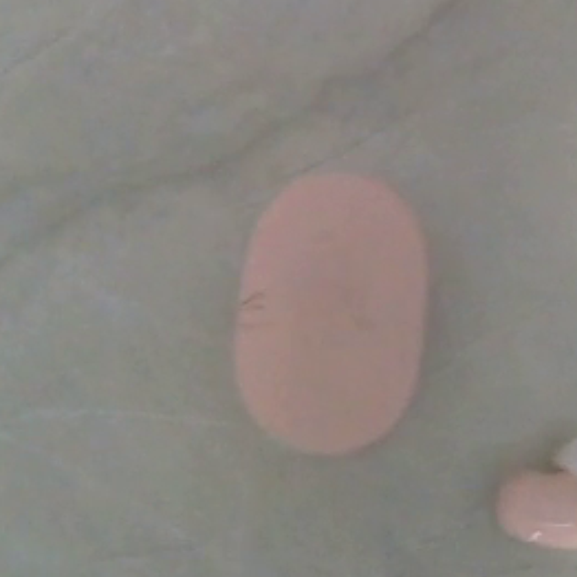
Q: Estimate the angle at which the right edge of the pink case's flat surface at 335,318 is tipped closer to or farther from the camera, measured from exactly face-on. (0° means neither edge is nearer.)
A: 2 deg closer
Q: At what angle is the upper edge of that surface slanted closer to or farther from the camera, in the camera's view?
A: 3 deg farther
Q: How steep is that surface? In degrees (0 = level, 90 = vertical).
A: 1 deg
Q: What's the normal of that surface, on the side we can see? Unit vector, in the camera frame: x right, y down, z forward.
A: [-0.09, -0.09, -0.99]
